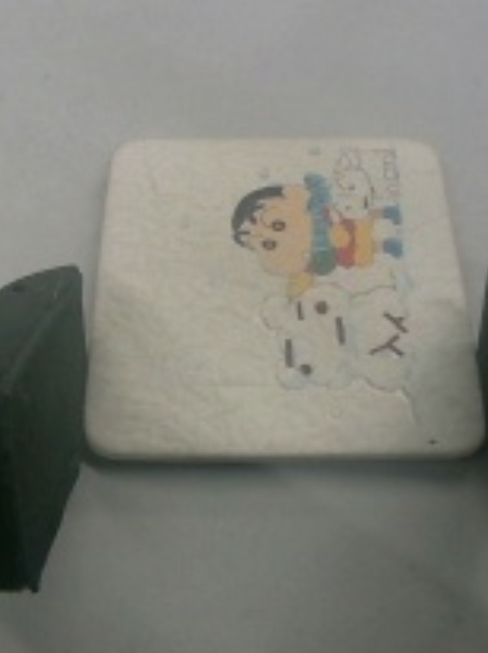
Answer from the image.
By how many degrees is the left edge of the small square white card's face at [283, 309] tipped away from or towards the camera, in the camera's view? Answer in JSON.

{"direction": "towards", "degrees": 4}

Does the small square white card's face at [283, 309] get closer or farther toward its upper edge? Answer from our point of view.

Farther

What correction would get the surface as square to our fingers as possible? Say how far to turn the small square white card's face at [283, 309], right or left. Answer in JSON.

{"turn": "right", "degrees": 1}

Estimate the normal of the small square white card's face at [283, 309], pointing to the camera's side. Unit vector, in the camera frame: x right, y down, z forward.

[0.01, -0.42, -0.91]

